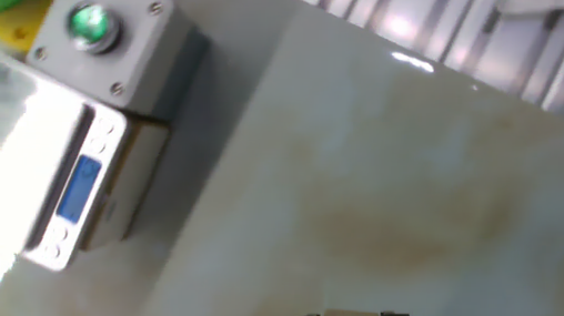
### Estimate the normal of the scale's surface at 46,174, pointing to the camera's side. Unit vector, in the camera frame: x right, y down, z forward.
(-0.01, 0.06, -1.00)

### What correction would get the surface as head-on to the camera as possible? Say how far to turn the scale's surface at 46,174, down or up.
Turn it up by 6 deg

